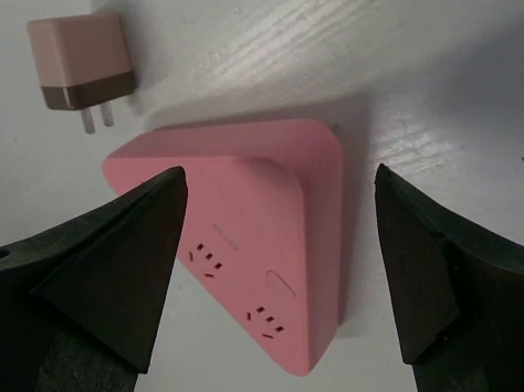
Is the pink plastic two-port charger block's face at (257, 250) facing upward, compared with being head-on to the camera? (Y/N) N
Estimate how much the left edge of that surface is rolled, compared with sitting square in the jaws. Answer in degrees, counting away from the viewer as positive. 31
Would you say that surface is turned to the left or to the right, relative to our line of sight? left
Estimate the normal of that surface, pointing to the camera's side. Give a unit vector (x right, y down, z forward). x=-0.57, y=0.55, z=-0.61
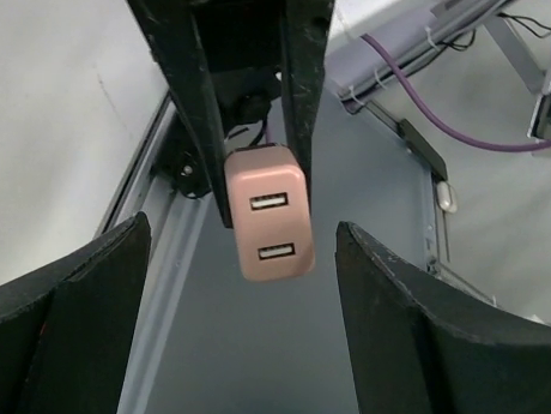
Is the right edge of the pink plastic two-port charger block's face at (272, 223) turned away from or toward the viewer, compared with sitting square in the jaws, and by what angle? 4 degrees away
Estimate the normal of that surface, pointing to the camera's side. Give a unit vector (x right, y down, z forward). x=0.08, y=0.27, z=-0.96
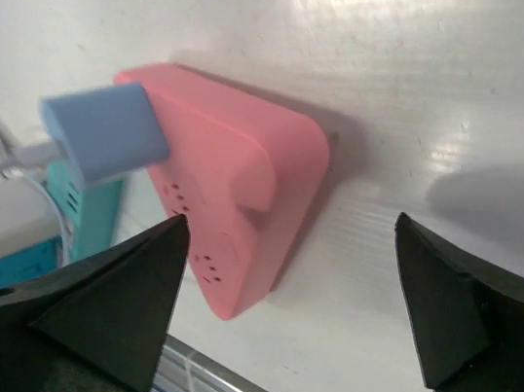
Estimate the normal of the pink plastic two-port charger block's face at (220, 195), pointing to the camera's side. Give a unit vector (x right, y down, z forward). x=-0.72, y=0.38, z=-0.58
